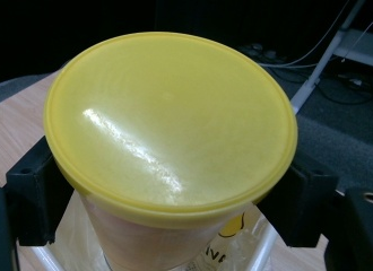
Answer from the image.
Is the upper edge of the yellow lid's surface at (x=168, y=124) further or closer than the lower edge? Further.
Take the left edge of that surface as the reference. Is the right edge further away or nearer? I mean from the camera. Further away.
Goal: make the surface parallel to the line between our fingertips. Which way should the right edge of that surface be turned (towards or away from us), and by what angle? Turn it towards us by 1°.
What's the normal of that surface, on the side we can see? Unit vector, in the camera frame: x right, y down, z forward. x=0.18, y=-0.58, z=-0.80
